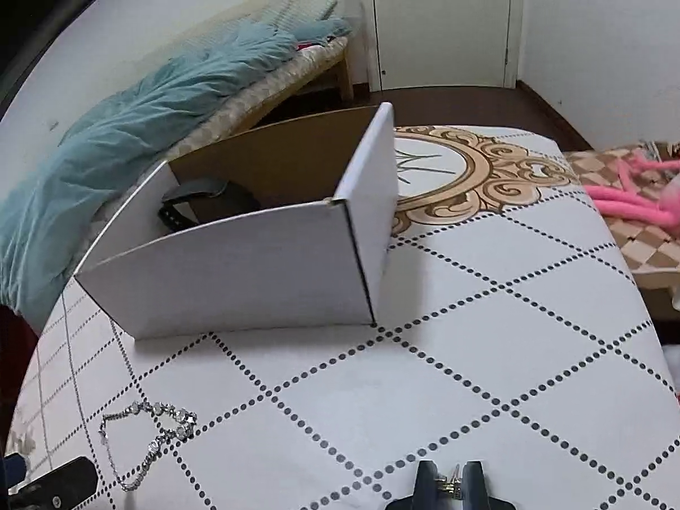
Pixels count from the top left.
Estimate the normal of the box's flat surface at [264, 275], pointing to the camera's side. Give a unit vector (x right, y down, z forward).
x=-0.19, y=0.68, z=-0.71
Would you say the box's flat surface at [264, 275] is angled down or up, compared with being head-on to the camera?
down
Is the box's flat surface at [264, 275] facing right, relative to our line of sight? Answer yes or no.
no
